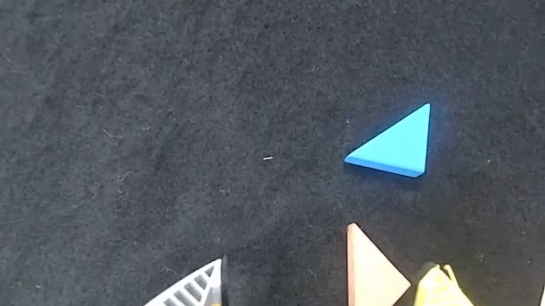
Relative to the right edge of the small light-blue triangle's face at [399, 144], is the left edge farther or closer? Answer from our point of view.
closer
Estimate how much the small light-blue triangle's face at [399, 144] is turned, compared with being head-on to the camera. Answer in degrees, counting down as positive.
-19
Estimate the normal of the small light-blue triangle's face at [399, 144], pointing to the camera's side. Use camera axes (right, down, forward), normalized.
(0.11, -0.29, -0.95)
